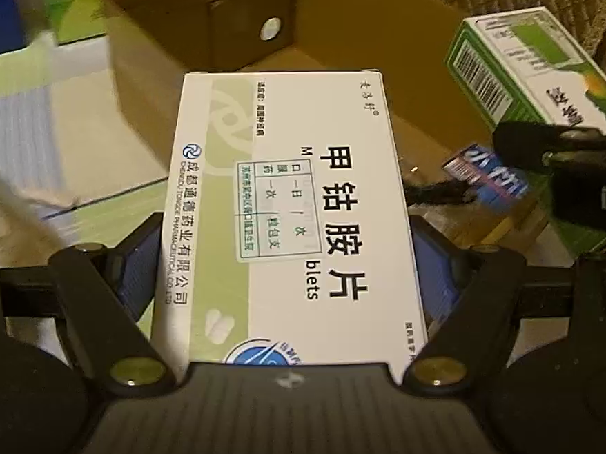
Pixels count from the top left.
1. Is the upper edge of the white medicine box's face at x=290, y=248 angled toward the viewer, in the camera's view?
no
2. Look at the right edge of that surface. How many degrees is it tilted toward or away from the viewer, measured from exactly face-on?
1° away
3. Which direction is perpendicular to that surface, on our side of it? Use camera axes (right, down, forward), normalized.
x=0.03, y=-0.49, z=-0.87
